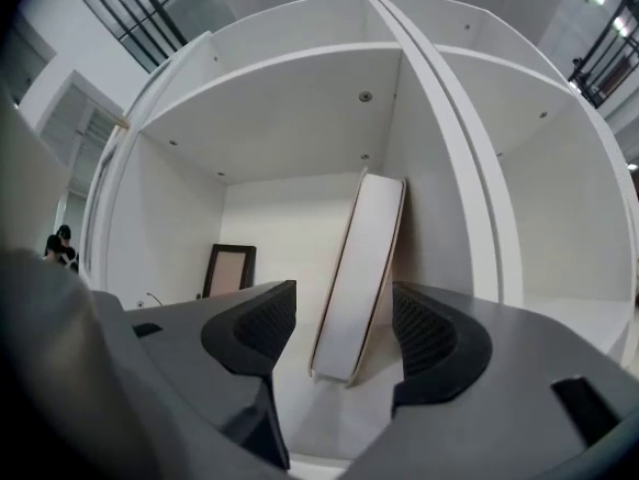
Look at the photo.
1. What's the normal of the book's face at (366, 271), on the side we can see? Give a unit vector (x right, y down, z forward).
[-0.23, -0.06, -0.97]
